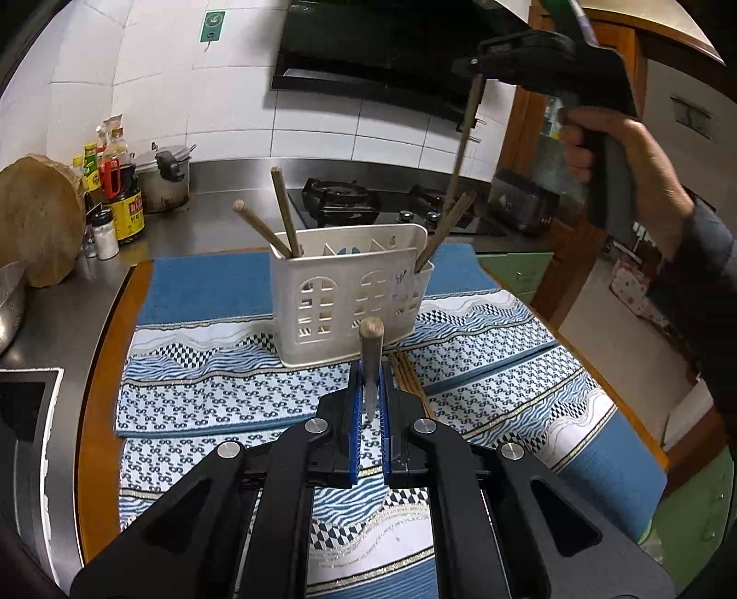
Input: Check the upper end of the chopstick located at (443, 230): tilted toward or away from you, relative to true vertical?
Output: toward
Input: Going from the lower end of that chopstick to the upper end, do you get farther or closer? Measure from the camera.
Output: closer
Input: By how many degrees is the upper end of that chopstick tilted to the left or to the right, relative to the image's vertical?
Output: 36° right
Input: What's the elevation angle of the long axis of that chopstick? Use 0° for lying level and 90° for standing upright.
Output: 64°
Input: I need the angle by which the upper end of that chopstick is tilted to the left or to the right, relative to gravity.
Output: 15° right
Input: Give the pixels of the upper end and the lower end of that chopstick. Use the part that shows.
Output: (472, 190) and (413, 271)
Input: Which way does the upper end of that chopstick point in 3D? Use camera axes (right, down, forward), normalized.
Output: [0.25, -0.43, -0.87]
